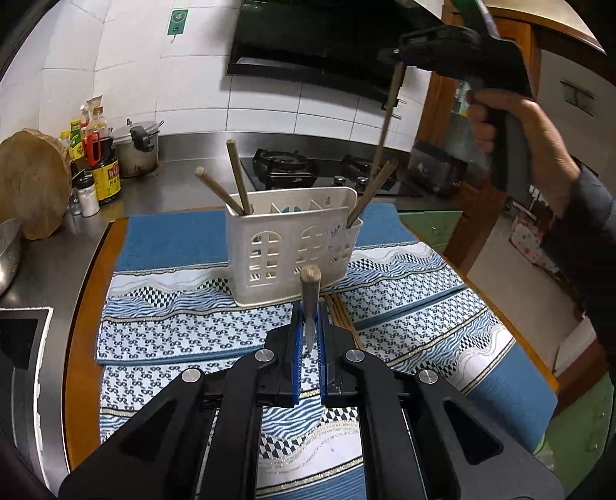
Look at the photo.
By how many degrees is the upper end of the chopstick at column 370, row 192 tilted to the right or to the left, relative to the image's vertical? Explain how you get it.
Ends: upper column 394, row 159; lower column 345, row 226
Result: 36° right
